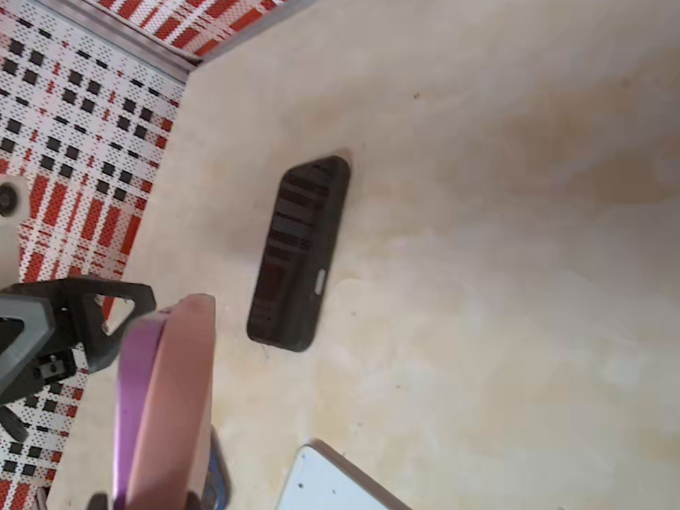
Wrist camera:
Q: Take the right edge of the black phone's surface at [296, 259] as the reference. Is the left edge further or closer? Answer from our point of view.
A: further
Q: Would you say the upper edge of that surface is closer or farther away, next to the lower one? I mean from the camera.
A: farther away
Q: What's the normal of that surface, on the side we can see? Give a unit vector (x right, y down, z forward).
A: (-0.65, -0.29, -0.70)
